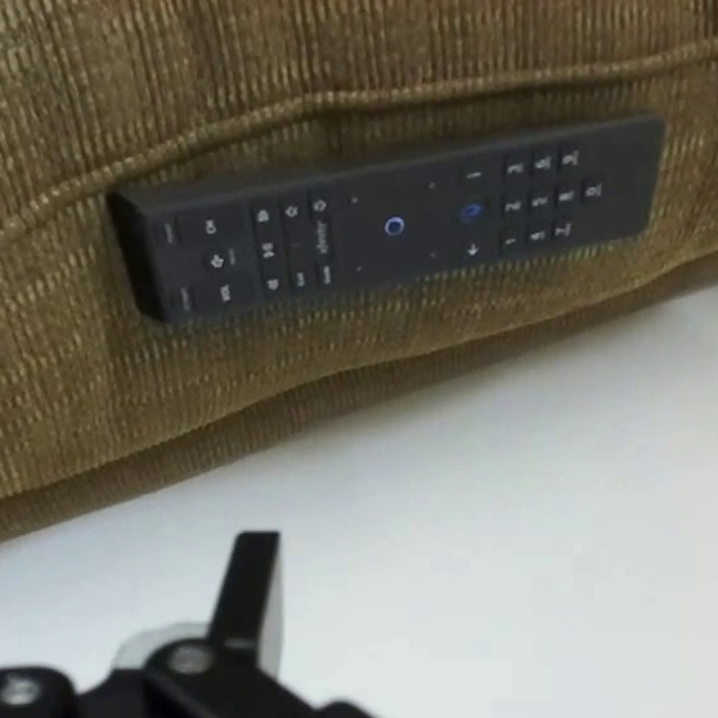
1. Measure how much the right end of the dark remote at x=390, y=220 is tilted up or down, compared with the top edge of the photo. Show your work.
Ends: right x=667, y=168; left x=126, y=269
Result: Up by 11 deg
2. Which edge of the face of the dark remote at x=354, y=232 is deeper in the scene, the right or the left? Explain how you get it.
Normal (right, down, forward): (0.28, 0.46, -0.84)
Result: The right edge
